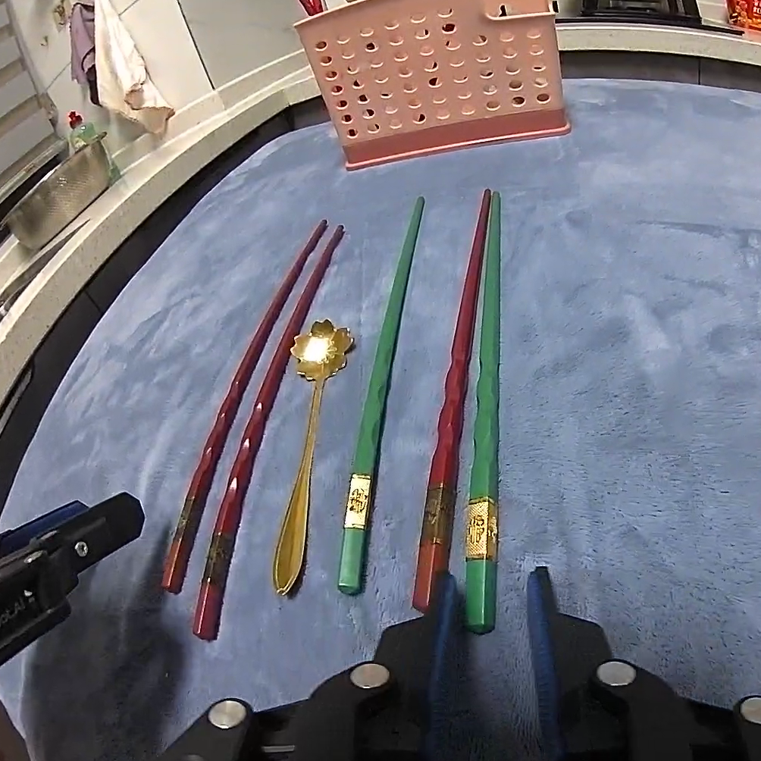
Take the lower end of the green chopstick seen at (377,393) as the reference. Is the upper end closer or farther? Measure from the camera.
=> Farther
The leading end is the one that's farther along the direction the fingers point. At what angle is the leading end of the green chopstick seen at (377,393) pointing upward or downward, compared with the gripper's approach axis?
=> Upward by 44°
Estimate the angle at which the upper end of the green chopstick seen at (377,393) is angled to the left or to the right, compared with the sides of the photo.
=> To the right by 10°
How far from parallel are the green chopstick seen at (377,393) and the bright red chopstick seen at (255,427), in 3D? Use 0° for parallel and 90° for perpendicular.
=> 2°
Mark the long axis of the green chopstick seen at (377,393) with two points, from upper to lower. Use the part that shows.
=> (421,196) and (349,594)
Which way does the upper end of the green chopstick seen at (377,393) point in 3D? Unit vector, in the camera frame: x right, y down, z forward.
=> [0.13, -0.74, 0.66]
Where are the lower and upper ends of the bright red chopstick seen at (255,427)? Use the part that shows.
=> (203,638) and (342,226)
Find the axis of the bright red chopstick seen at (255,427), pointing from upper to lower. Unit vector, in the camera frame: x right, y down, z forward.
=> [-0.16, 0.76, -0.63]
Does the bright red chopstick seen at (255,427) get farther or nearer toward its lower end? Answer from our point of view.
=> Nearer
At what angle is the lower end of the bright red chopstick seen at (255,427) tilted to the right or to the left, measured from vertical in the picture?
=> To the left by 19°
